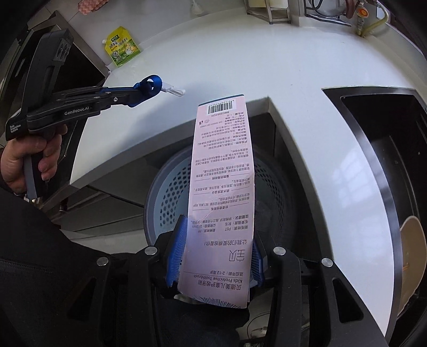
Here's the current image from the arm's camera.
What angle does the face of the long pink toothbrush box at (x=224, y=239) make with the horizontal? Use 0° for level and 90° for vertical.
12°.
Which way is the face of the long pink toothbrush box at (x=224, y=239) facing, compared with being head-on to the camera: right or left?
Left.
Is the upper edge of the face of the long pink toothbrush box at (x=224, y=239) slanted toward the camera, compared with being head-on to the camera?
Nope.
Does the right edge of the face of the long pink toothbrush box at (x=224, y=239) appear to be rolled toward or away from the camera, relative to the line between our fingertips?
Toward.
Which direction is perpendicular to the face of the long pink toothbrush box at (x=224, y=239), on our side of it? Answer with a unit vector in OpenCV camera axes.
[-0.43, -0.48, -0.77]
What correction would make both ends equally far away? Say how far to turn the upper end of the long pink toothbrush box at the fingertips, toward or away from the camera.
Turn it 29° toward the camera.
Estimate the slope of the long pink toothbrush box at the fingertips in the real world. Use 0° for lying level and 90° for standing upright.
6°.
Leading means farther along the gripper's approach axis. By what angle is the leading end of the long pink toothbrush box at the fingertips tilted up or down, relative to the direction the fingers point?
50° up.
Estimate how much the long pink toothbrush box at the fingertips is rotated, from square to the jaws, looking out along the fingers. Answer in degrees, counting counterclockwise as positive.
-4
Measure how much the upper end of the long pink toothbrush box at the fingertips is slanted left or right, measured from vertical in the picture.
2° right.
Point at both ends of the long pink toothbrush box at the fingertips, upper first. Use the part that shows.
(x=223, y=94) and (x=215, y=307)
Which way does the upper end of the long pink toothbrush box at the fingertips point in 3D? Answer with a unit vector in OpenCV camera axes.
[0.05, -0.88, 0.47]
